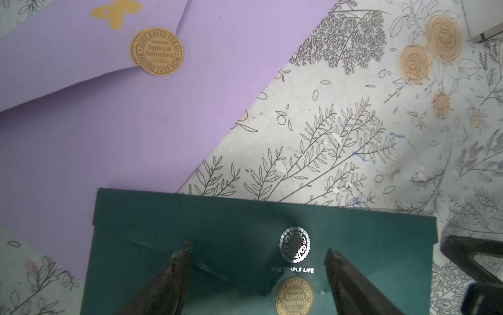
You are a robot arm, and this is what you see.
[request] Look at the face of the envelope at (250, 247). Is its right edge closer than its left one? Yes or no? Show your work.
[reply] Normal (right, down, forward): [0.18, -0.06, -0.98]
Result: no
